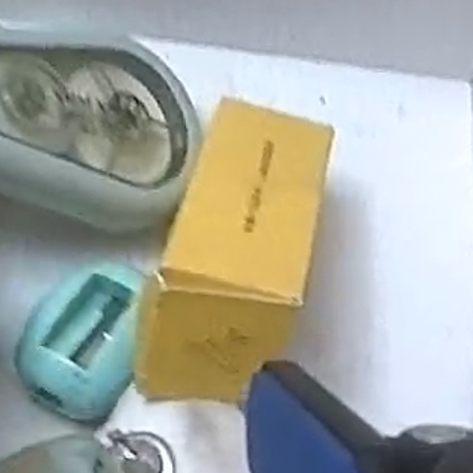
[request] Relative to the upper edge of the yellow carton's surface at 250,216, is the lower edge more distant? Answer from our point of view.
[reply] no
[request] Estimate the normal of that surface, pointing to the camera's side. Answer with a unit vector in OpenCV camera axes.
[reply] (0.27, -0.71, -0.65)
